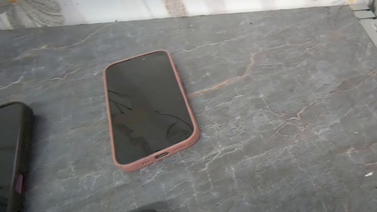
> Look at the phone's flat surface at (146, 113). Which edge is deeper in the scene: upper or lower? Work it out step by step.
Normal (right, down, forward): x=-0.34, y=-0.65, z=-0.68
Result: the upper edge
